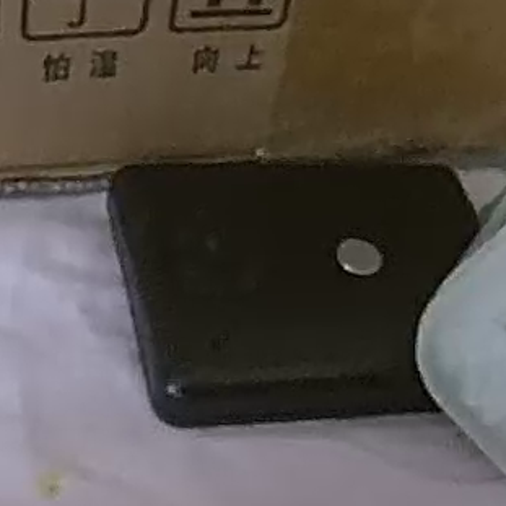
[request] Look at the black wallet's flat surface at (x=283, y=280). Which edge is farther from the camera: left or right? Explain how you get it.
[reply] Normal (right, down, forward): x=0.20, y=-0.67, z=-0.71
Result: right
